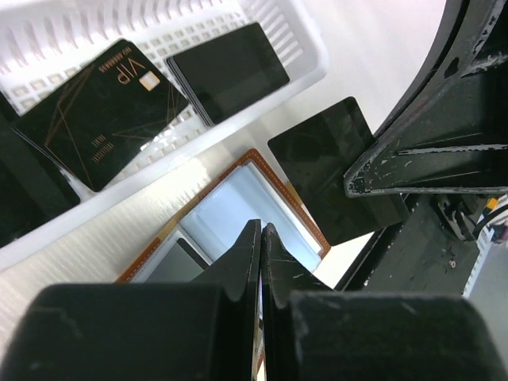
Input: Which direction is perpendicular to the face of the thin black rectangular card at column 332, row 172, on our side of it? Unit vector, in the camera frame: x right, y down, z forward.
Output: (-0.14, 0.39, -0.91)
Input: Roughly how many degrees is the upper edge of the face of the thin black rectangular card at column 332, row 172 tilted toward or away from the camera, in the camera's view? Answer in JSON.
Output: {"direction": "toward", "degrees": 20}
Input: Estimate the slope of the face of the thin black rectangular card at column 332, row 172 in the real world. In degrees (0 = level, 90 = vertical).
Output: 48 deg
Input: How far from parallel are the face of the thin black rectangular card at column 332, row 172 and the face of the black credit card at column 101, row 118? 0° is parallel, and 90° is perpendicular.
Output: 48 deg
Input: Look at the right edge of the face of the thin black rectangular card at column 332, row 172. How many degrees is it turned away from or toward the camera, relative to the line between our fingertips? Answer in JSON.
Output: {"direction": "toward", "degrees": 6}
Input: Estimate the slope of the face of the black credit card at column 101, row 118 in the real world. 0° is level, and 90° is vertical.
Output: 0 deg
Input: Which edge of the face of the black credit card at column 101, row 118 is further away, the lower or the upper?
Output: the upper edge
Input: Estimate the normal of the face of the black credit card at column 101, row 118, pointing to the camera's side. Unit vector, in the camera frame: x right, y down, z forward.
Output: (0.49, -0.11, -0.86)
